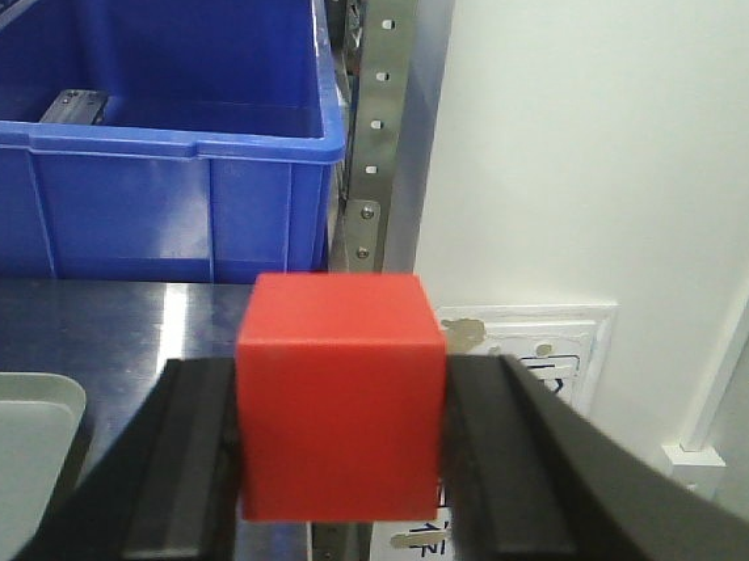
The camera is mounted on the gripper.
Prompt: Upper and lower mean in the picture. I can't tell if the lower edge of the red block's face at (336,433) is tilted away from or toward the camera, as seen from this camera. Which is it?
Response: away

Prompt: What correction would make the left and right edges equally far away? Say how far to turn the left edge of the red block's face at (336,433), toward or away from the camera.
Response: turn it away from the camera by 5 degrees

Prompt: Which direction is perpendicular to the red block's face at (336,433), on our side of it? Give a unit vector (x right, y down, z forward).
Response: x=0.12, y=0.42, z=-0.90

